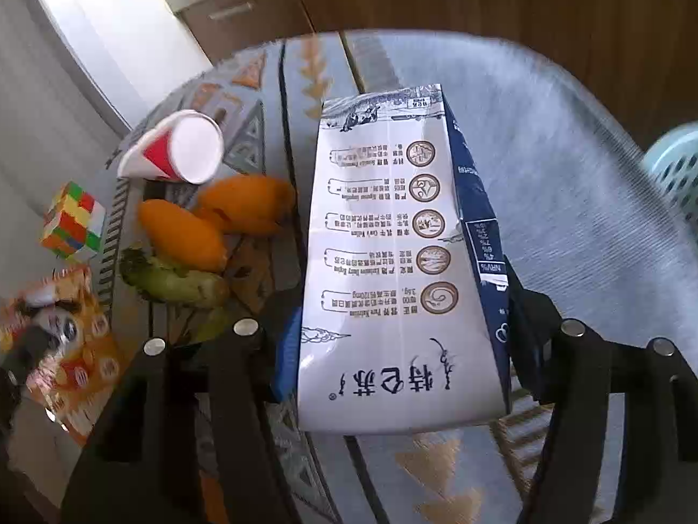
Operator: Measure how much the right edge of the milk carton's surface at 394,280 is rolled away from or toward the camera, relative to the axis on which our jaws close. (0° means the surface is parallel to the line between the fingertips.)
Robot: 0 deg
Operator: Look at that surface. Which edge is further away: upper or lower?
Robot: upper
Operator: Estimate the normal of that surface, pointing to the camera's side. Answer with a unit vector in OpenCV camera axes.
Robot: x=-0.17, y=-0.34, z=-0.93
